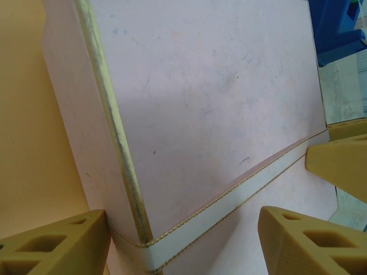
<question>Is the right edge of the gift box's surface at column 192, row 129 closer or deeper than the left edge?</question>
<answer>Deeper.</answer>
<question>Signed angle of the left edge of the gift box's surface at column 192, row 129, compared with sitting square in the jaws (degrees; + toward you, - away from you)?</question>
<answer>39</answer>
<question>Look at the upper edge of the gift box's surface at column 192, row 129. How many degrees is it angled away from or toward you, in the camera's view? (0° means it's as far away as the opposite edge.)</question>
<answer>6° away from me.</answer>
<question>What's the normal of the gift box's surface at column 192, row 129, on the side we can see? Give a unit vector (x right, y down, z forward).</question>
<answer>(0.63, -0.05, -0.78)</answer>
